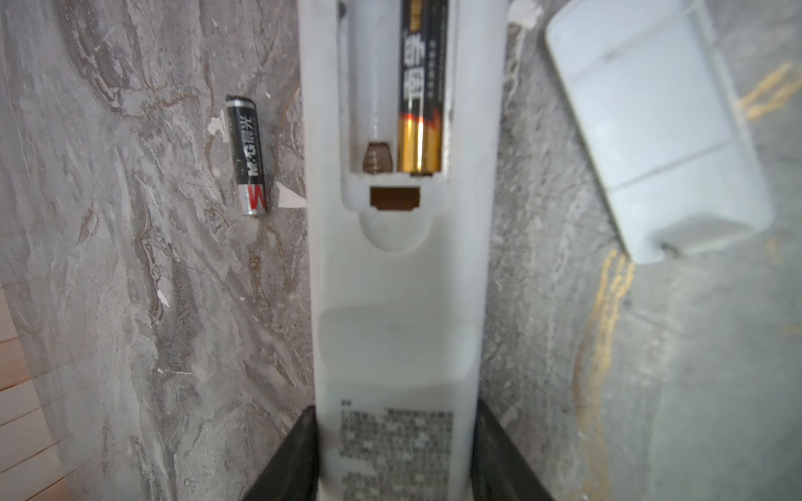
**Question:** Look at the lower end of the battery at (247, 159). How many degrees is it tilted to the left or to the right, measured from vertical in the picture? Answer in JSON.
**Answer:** {"direction": "right", "degrees": 6}

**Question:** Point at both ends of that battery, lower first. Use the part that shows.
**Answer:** (253, 216) and (240, 96)

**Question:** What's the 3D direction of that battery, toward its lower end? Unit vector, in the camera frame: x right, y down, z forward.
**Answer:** [0.00, 0.98, 0.19]

